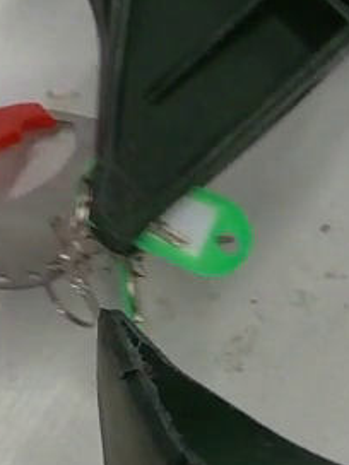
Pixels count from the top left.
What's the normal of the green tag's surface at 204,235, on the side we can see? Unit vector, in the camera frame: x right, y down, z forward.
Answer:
[0.19, -0.25, -0.95]
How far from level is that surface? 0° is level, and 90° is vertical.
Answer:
7°
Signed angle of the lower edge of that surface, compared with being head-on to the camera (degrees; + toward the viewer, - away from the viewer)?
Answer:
15
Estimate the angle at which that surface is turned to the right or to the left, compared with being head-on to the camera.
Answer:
To the right by 14°
